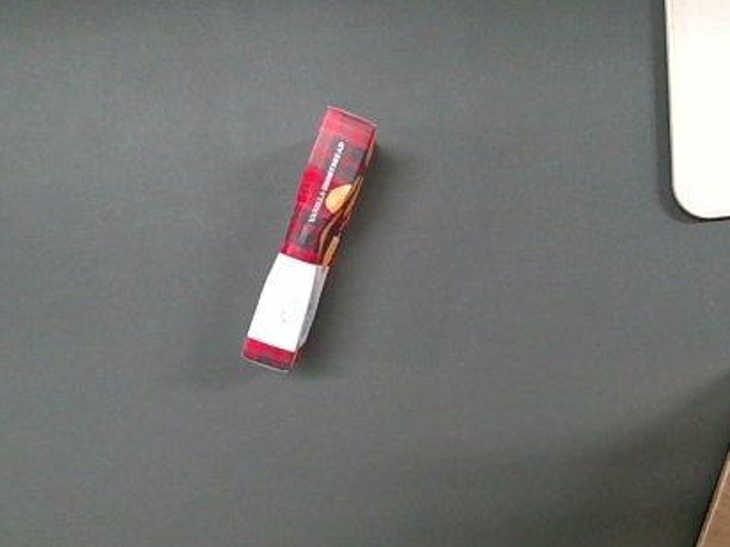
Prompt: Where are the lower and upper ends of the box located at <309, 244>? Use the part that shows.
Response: <265, 366> and <356, 115>

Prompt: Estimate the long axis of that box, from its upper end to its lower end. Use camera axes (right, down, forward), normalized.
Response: [-0.36, 0.93, 0.08]

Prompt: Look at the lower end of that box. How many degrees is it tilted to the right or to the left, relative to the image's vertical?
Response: 20° to the left

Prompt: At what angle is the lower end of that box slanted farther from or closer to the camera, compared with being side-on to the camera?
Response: 4° farther from the camera

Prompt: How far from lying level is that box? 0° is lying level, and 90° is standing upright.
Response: 3°

